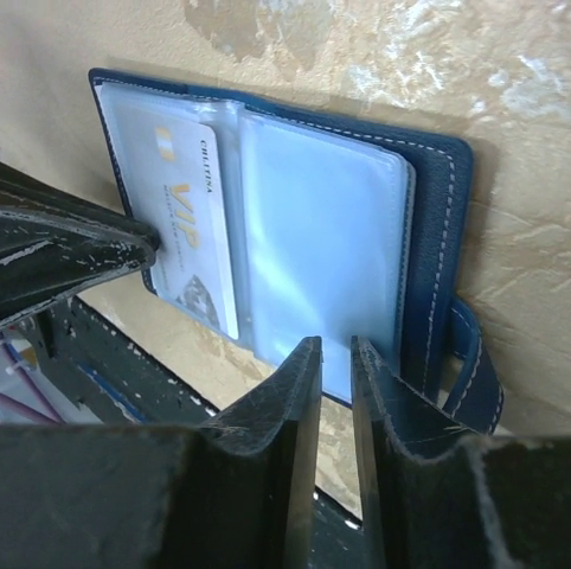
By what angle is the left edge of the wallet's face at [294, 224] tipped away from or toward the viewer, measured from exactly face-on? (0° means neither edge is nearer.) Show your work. Normal (right, down, forward): (-0.66, 0.41, -0.63)
Result: Away by 43°
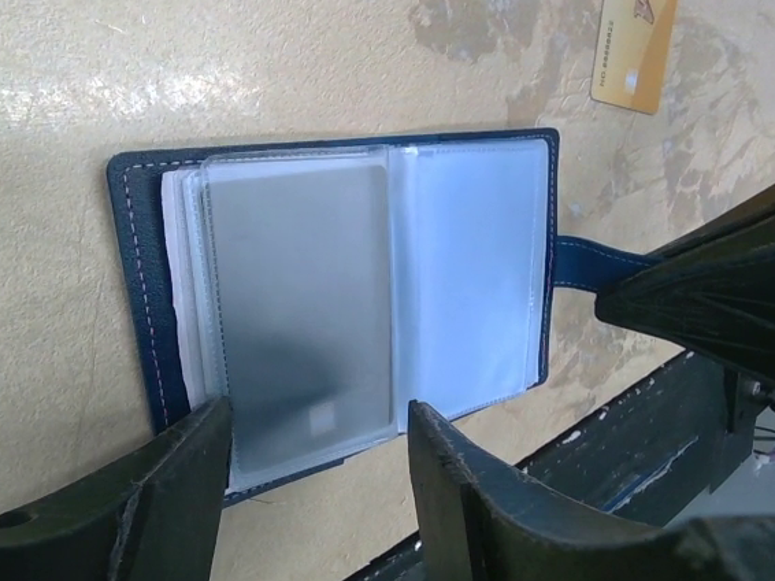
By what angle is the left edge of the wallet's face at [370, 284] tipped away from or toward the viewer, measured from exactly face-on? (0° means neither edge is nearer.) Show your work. Normal (right, down, forward): (0.60, 0.19, -0.78)
Result: Toward by 36°
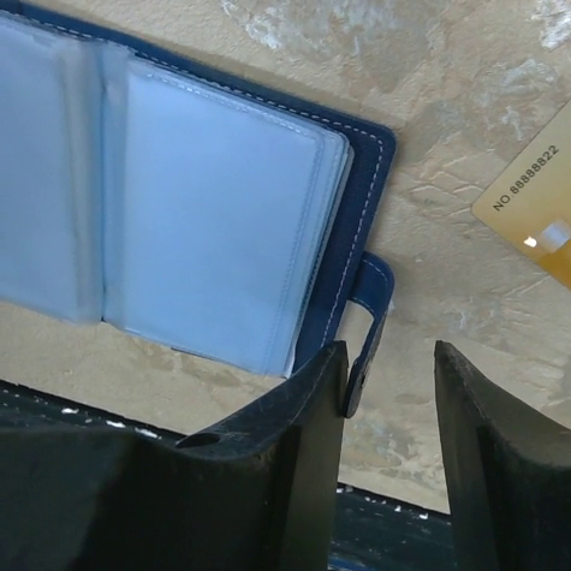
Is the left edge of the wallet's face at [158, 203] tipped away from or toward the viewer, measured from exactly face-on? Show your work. Normal (right, down, forward): (-0.27, 0.52, -0.81)
Result: Away
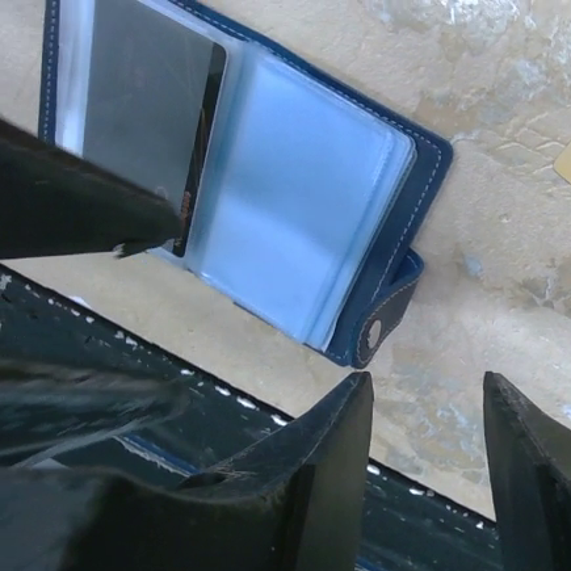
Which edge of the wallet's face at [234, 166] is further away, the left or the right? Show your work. Normal (right, down, forward): (-0.50, 0.34, -0.80)
Result: Left
